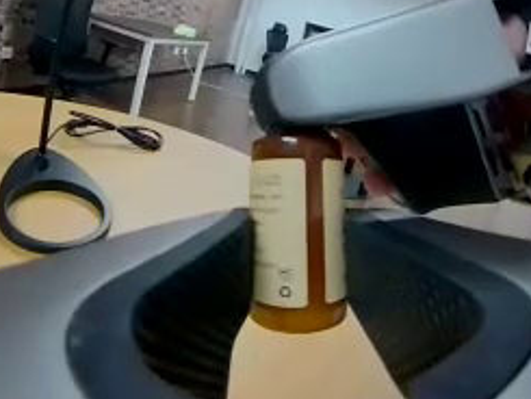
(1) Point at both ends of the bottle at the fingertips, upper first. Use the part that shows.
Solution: x=293, y=131 and x=300, y=333
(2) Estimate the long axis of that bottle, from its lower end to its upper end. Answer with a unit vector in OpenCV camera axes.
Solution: [-0.03, -0.99, -0.16]
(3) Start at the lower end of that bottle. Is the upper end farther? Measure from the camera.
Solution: Nope
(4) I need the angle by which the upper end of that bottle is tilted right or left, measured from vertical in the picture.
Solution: 2° left
